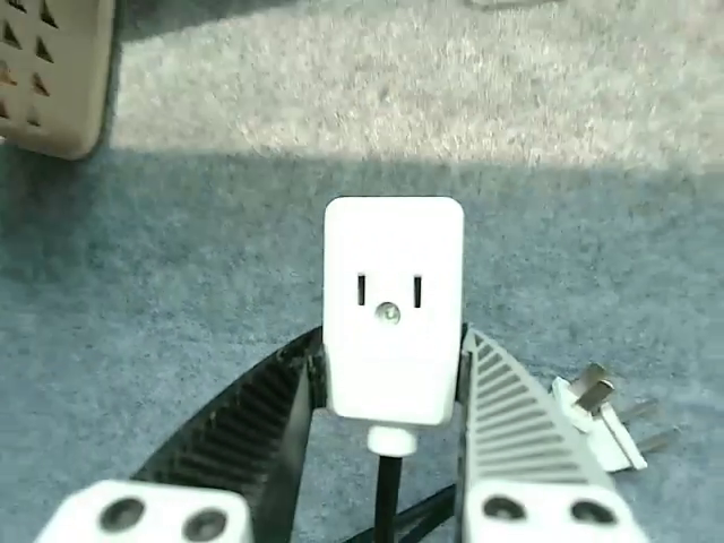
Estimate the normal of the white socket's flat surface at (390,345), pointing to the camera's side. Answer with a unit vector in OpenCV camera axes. (-0.19, -0.07, -0.98)
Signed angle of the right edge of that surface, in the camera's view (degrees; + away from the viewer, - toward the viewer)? -8
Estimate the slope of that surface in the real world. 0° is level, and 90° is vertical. 9°
